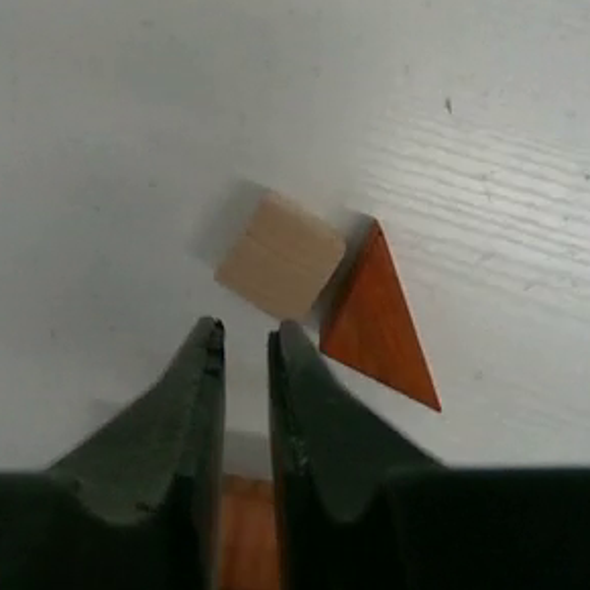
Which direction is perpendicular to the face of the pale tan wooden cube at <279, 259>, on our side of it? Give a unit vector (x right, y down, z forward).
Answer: [-0.03, 0.19, -0.98]
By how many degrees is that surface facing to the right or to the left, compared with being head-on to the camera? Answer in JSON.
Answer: {"direction": "left", "degrees": 3}
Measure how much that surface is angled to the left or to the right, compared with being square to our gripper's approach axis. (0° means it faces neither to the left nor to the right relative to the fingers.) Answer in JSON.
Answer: {"direction": "left", "degrees": 6}
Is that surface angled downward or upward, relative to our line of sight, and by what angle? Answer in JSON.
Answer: {"direction": "down", "degrees": 8}
